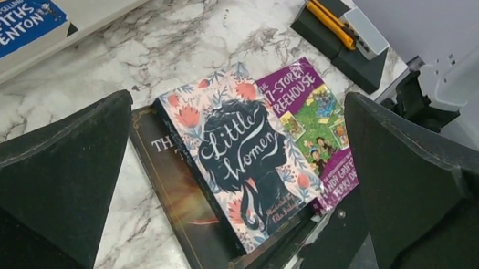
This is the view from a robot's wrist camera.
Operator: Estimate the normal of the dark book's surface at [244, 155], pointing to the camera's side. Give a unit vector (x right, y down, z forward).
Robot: (0.38, -0.33, -0.87)
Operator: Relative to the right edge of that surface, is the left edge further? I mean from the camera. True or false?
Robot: False.
